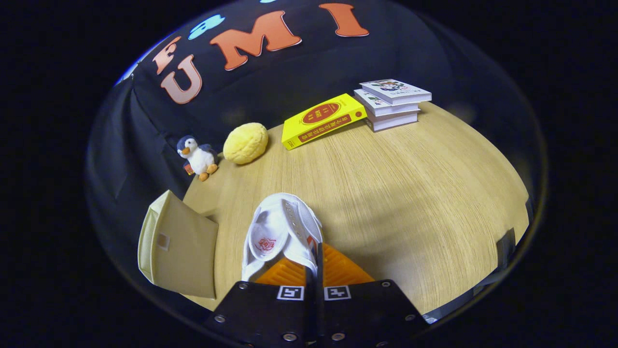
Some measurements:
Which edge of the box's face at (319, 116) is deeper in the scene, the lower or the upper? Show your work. Normal (right, down, forward): x=-0.47, y=-0.58, z=-0.67
Result: Upper
